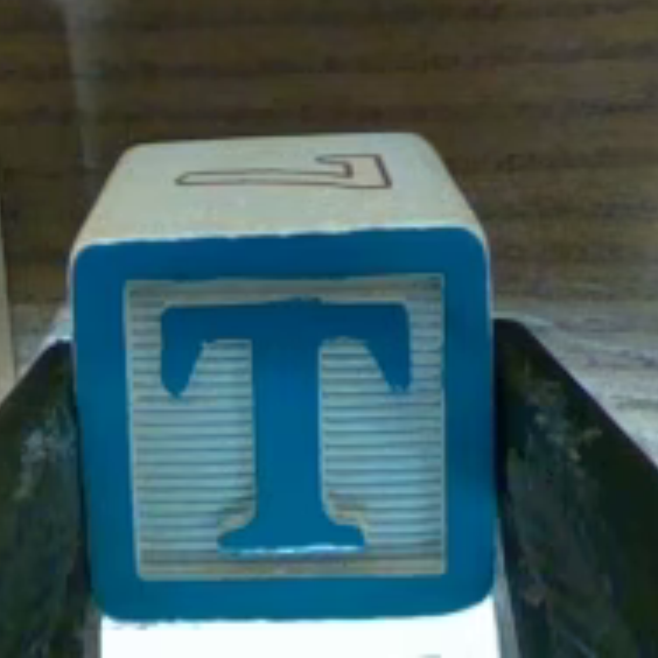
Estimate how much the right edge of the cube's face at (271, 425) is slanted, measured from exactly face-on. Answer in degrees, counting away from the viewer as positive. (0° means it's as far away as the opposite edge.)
0

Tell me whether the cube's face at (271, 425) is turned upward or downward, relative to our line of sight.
Down

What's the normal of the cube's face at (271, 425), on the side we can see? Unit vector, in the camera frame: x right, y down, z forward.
x=0.05, y=0.33, z=-0.94

